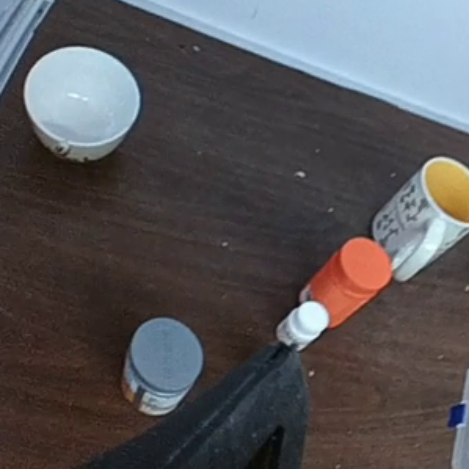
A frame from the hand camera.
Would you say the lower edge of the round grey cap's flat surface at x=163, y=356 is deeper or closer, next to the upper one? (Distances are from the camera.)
closer
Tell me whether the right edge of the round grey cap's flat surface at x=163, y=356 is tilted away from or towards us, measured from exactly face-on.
away
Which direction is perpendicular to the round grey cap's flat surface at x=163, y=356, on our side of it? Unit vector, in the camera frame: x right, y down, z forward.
[0.30, -0.42, -0.85]
